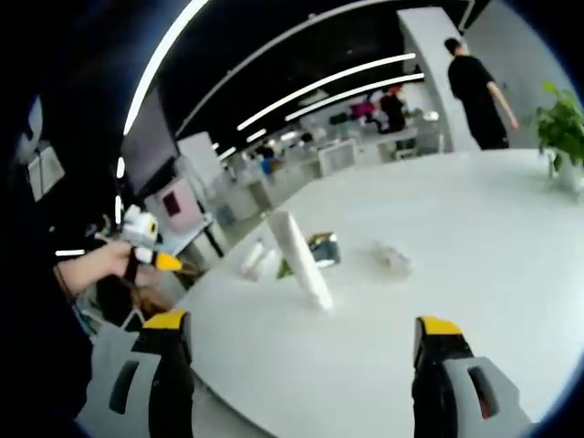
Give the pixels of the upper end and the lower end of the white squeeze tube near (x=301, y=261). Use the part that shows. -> (x=274, y=212) and (x=328, y=309)
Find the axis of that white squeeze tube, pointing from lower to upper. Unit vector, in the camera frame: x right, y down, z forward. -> x=-0.43, y=-0.85, z=-0.30
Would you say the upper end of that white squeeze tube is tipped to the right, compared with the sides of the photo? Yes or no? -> no
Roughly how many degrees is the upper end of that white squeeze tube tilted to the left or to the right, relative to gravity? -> left by 2 deg
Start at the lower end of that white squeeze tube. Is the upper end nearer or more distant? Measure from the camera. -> nearer
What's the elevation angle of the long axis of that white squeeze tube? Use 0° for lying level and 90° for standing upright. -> 87 deg
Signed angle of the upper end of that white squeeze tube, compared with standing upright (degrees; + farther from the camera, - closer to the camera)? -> 2
